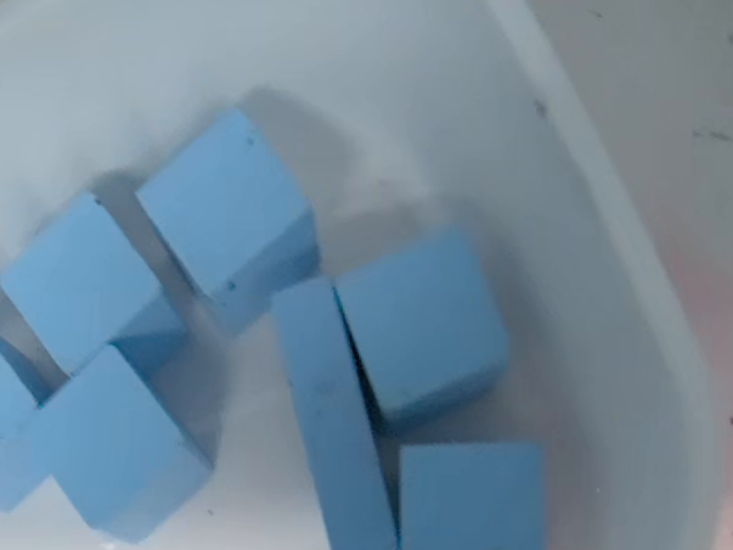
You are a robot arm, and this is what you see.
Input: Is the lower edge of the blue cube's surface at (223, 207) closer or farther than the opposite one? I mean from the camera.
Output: Closer.
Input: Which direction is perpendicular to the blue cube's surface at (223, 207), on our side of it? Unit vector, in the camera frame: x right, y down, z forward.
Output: x=-0.02, y=-0.34, z=-0.94
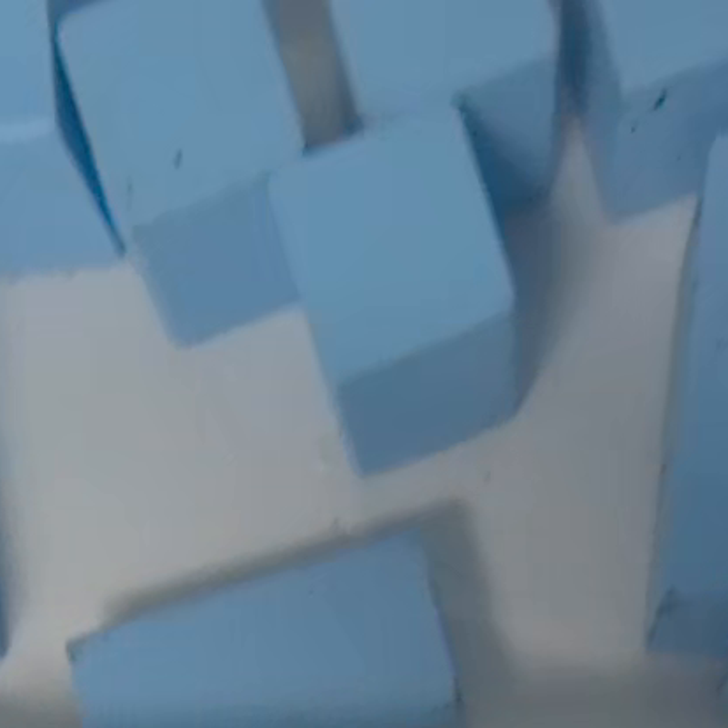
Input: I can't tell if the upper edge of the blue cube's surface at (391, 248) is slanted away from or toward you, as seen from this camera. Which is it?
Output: Away.
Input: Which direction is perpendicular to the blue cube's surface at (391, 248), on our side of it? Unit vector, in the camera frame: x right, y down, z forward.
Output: x=-0.13, y=-0.41, z=-0.90
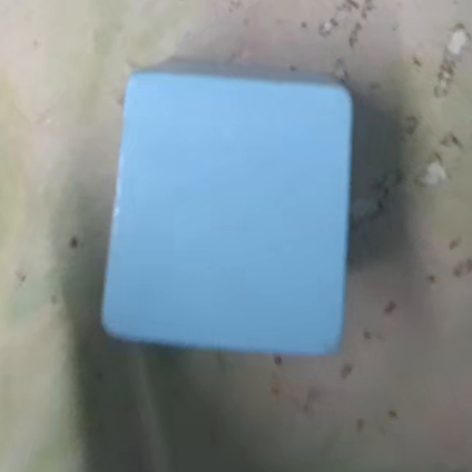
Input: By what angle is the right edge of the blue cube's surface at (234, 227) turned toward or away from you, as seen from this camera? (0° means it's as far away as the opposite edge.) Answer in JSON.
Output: {"direction": "toward", "degrees": 3}
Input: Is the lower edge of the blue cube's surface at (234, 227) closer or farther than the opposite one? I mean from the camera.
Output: Farther.
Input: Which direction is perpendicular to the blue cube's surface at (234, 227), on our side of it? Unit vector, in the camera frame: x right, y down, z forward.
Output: x=-0.04, y=0.23, z=-0.97
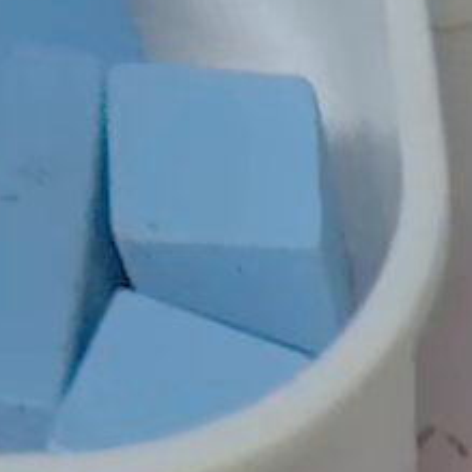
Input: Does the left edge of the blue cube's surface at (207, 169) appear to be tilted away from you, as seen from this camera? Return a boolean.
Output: True
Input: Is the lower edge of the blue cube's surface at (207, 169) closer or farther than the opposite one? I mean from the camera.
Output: Closer.
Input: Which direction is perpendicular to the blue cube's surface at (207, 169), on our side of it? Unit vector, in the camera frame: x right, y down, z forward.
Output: x=-0.17, y=-0.72, z=-0.68
